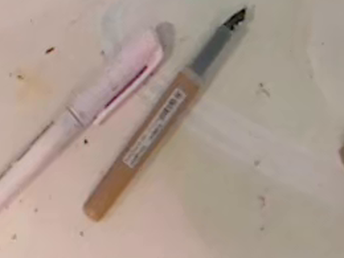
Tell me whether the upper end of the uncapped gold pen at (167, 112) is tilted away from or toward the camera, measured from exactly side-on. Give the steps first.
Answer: Ends: upper (247, 6); lower (88, 218)
Axis, lower to upper (right, down, forward): (0.62, -0.77, 0.13)
Result: Away from the camera
